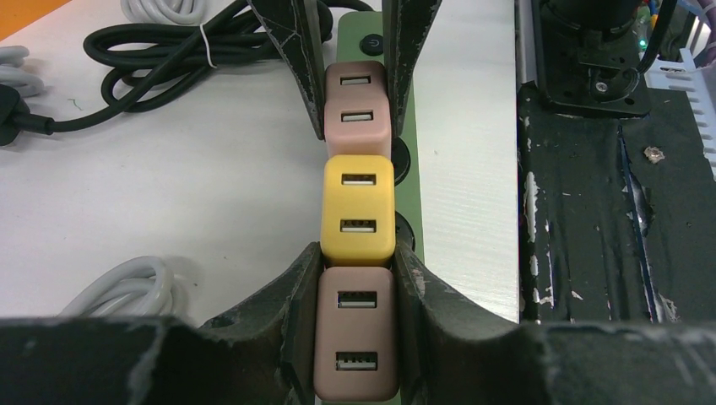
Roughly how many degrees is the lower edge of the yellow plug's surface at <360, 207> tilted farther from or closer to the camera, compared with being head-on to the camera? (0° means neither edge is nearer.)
23 deg closer.

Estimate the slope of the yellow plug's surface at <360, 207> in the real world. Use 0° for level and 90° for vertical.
4 deg.

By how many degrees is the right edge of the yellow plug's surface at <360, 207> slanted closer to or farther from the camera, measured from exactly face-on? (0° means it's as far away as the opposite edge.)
1 deg closer.

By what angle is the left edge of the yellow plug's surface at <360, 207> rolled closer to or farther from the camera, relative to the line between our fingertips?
0 deg.

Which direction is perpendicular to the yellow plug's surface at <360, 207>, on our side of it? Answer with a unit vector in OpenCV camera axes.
[-0.02, -0.40, -0.91]

